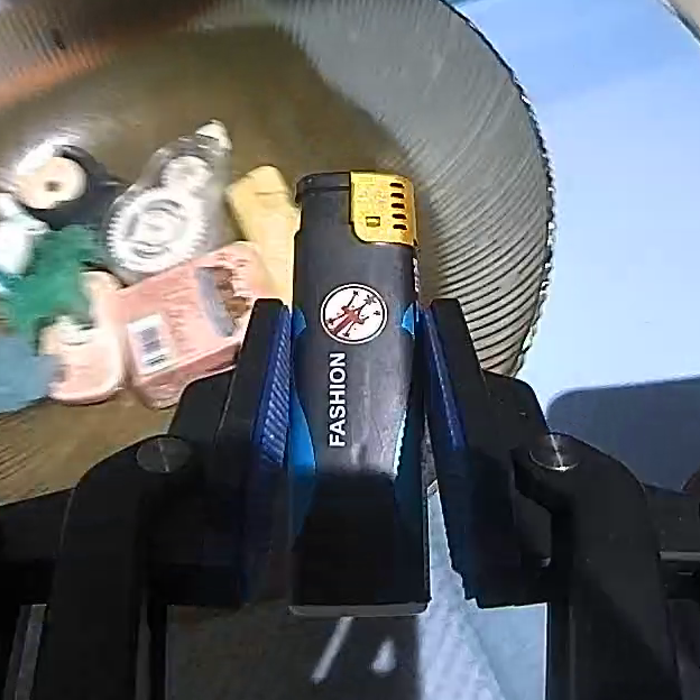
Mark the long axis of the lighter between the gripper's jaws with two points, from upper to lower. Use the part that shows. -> column 355, row 173 and column 355, row 615
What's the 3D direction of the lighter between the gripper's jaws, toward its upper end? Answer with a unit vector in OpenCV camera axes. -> x=0.00, y=-0.95, z=0.32
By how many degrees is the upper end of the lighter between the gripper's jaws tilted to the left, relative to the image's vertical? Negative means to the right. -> 0
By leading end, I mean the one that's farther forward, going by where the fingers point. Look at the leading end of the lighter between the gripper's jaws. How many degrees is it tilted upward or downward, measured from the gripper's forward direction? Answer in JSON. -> {"direction": "up", "degrees": 39}
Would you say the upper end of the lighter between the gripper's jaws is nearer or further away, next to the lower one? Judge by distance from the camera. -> Further away.
